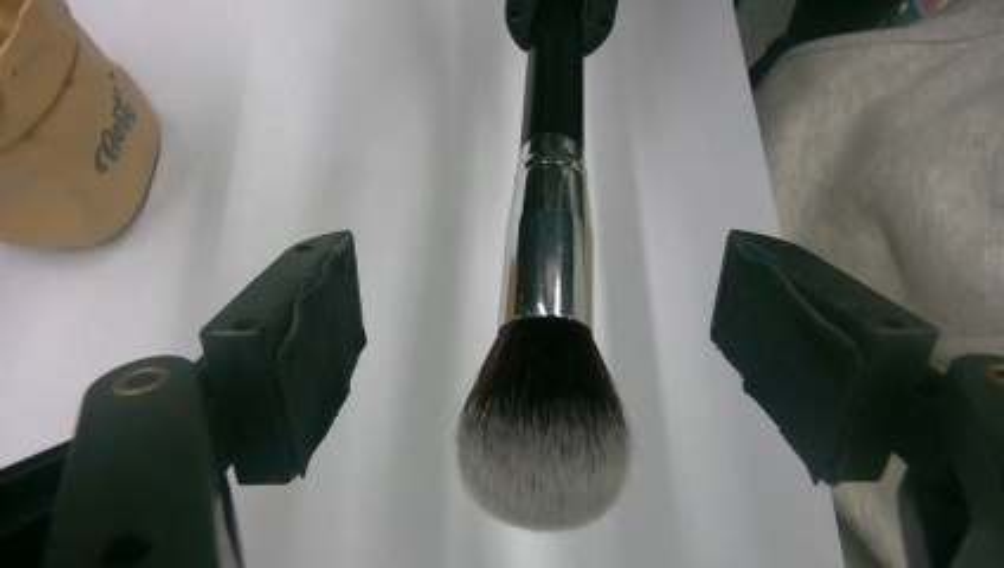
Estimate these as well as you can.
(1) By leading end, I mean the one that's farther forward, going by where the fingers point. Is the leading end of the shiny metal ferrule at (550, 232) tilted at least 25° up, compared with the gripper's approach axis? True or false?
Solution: True.
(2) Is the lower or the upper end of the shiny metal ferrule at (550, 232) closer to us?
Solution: Lower.
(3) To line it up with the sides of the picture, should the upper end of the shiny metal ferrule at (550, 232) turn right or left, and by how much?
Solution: Turn it left by 4°.
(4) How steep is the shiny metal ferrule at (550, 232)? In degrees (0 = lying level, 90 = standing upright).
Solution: 12°.
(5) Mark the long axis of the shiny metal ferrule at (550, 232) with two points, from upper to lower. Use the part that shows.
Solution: (557, 135) and (542, 326)
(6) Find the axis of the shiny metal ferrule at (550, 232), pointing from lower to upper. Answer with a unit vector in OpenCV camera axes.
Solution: x=0.11, y=-0.85, z=0.52
